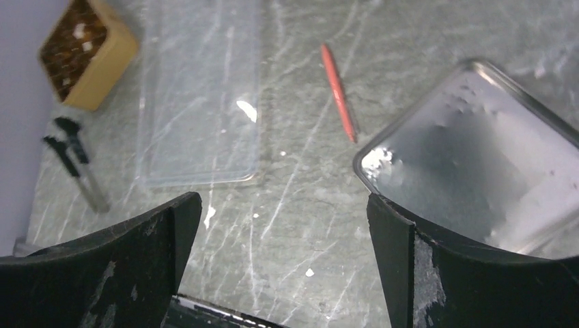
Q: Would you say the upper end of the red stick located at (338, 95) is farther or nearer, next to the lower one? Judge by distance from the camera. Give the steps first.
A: Ends: upper (323, 43); lower (353, 143)
Axis, lower to upper (right, down, forward): [-0.23, -0.95, 0.24]
Result: farther
